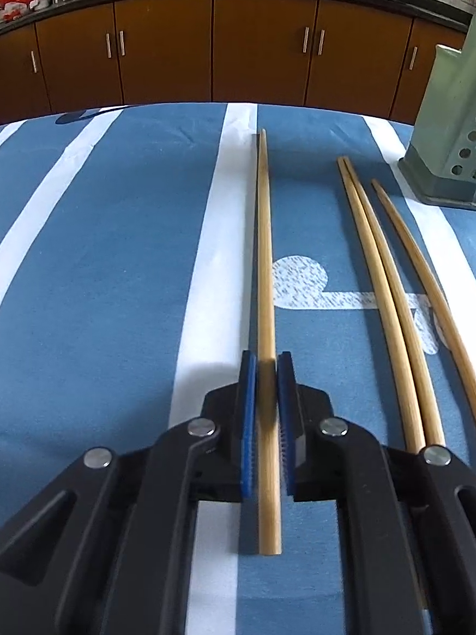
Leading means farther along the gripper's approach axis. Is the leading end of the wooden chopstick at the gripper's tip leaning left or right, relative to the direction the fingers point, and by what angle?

1 degree left

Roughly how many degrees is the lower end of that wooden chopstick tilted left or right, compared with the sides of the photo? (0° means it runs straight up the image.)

1 degree right

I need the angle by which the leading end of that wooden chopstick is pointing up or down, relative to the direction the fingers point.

36 degrees up

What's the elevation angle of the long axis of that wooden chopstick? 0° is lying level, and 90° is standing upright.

0 degrees

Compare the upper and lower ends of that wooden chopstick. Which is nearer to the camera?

The lower end

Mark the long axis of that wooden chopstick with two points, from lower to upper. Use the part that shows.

(270,555) and (262,130)

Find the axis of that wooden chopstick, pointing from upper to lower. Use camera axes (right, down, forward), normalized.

[-0.03, 0.84, -0.54]

